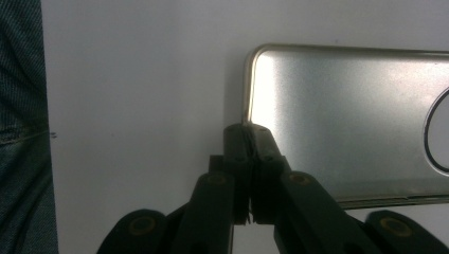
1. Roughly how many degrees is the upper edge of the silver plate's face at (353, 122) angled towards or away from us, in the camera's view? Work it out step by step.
Normal (right, down, forward): (0.10, 0.17, -0.98)
Result: 11° towards
